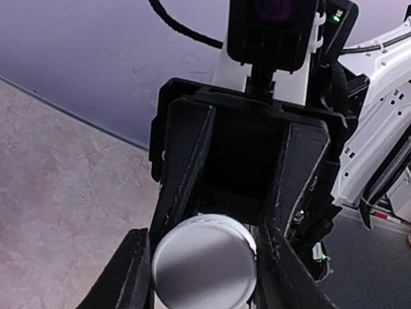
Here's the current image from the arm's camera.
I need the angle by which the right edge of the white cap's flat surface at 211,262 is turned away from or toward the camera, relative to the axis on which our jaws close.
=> toward the camera by 3°
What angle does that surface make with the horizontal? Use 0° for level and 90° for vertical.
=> 52°
